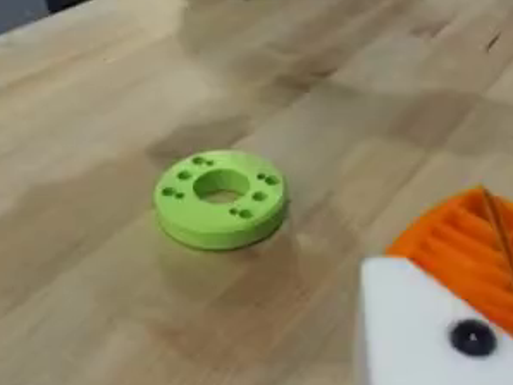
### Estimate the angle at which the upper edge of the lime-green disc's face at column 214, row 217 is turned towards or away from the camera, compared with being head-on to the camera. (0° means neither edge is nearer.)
48 degrees away

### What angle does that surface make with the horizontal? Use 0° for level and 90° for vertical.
2 degrees

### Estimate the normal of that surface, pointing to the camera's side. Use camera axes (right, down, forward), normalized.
x=-0.04, y=-0.77, z=-0.64

